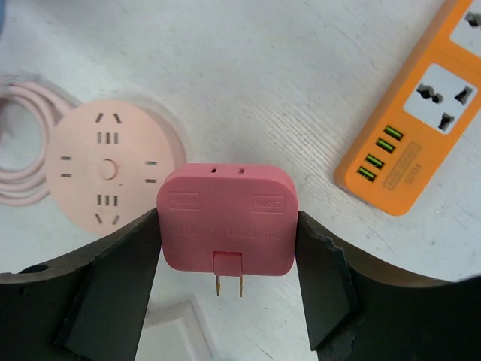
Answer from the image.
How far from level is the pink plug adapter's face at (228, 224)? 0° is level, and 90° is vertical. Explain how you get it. Normal (right, down, forward): (-0.08, 0.37, -0.93)
Up: (-0.10, 0.08, -0.99)
Result: 17 degrees
